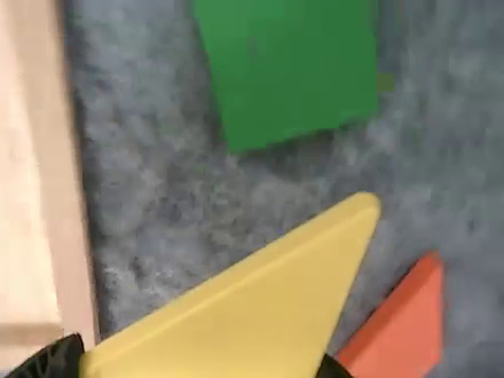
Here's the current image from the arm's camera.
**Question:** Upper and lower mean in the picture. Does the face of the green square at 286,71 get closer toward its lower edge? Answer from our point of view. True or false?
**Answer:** false

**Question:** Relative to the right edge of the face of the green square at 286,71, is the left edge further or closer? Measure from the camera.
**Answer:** closer

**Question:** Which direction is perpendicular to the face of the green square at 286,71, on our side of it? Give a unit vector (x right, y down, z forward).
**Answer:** (0.17, 0.38, -0.91)

